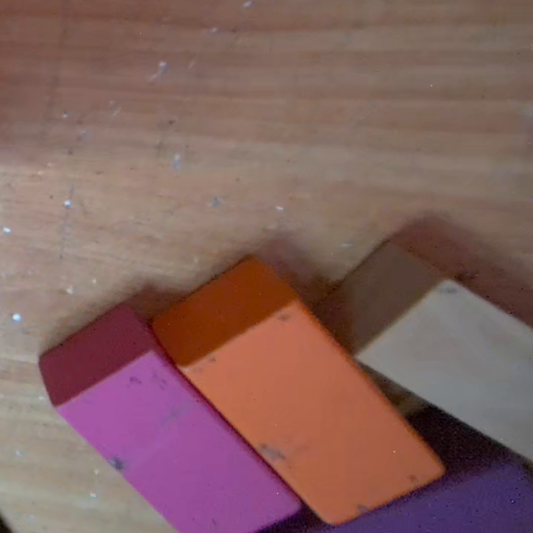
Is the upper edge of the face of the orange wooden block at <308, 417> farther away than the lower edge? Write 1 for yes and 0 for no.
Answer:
0
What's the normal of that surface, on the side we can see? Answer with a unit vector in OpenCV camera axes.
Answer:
[0.50, 0.54, -0.68]
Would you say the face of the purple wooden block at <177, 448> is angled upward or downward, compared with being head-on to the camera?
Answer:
down
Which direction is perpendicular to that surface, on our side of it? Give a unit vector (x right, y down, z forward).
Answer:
[0.50, 0.54, -0.68]
